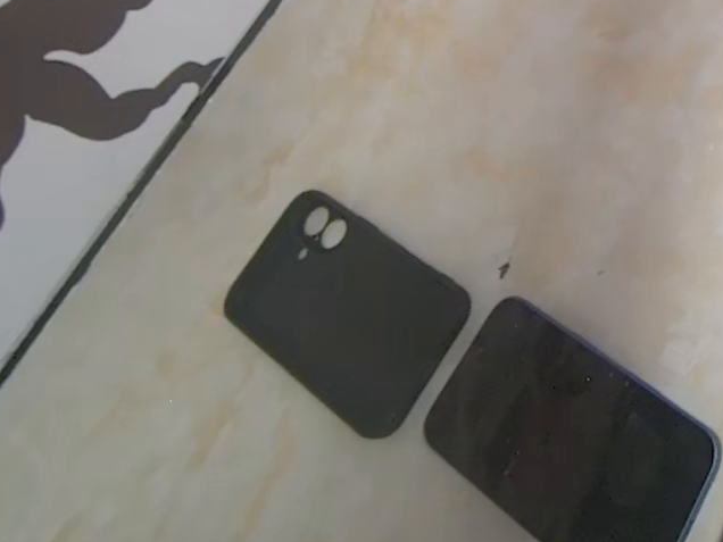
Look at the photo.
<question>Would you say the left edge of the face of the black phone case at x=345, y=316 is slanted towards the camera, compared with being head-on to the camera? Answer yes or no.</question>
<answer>no</answer>
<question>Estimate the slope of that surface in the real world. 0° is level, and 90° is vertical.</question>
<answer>1 degree</answer>
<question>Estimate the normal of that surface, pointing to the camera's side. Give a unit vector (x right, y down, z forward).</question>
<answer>(-0.63, -0.30, -0.72)</answer>
